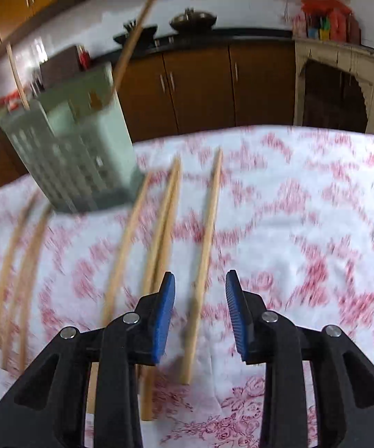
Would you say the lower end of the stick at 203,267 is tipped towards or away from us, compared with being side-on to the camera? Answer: towards
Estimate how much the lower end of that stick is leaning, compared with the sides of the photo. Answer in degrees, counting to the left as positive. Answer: 9
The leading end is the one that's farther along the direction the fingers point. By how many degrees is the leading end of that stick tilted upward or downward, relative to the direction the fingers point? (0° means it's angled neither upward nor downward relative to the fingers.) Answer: 36° up
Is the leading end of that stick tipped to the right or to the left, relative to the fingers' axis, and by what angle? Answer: 10° right
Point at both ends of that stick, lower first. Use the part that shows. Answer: 184,383 and 221,149
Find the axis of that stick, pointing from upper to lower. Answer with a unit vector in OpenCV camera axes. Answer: x=-0.18, y=0.76, z=-0.62
